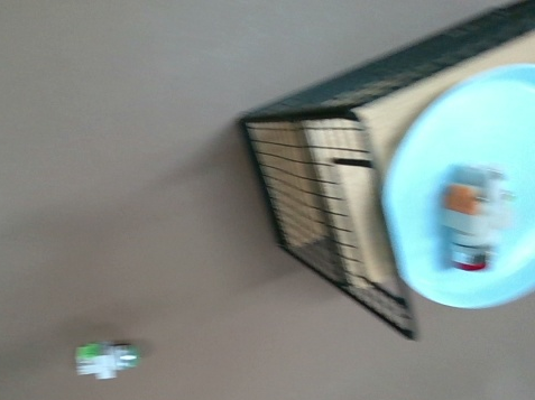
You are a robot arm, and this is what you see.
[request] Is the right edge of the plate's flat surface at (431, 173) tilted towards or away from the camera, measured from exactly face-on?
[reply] away from the camera
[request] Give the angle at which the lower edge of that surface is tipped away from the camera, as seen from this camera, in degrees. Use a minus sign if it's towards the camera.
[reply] 8
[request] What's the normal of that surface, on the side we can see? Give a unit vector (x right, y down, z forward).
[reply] (0.33, 0.13, -0.94)
